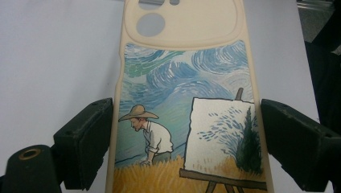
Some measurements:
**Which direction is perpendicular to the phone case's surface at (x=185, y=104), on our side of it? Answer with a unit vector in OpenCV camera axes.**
[0.01, -0.33, -0.94]

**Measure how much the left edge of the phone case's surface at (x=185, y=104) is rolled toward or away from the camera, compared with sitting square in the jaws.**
Toward by 1 degree

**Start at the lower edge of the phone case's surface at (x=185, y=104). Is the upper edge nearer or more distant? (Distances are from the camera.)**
More distant

